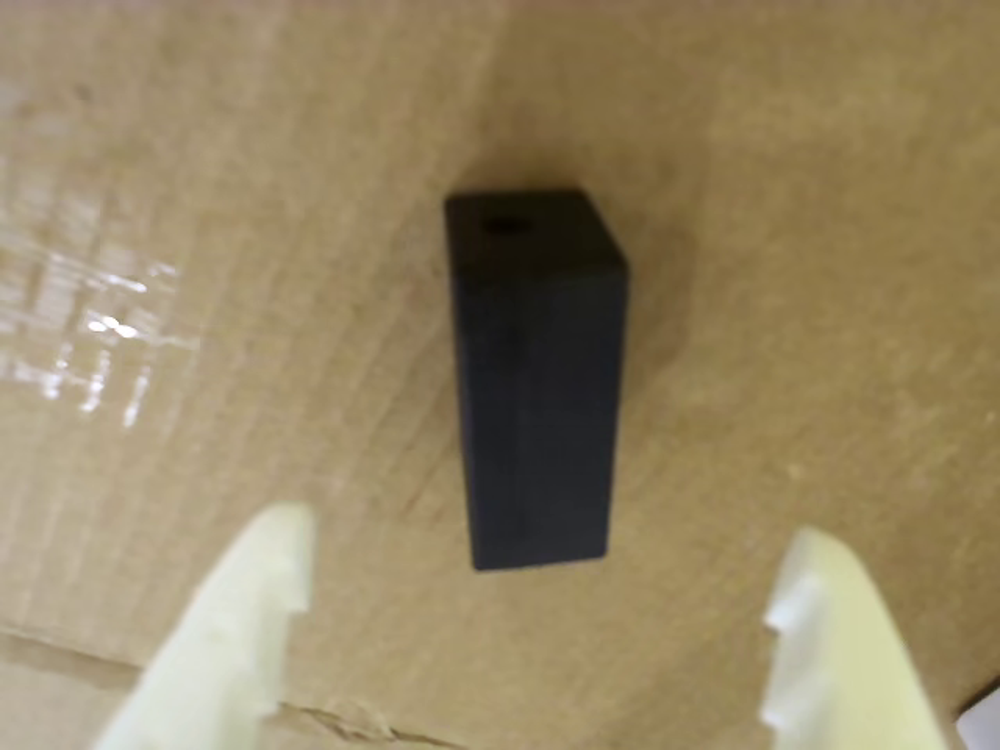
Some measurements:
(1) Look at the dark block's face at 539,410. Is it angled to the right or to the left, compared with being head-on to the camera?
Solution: right
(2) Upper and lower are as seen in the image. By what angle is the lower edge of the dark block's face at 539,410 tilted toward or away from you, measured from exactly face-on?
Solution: 45° away
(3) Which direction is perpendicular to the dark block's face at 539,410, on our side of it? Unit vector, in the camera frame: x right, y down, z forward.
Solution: x=0.13, y=0.68, z=-0.72
